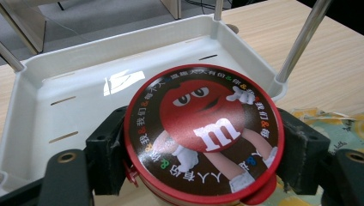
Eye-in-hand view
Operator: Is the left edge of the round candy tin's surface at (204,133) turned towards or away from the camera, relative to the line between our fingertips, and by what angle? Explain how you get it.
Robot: Normal (right, down, forward): (-0.01, -0.58, -0.81)
Line between the fingertips: (1.00, 0.00, 0.00)
Result: 0 degrees
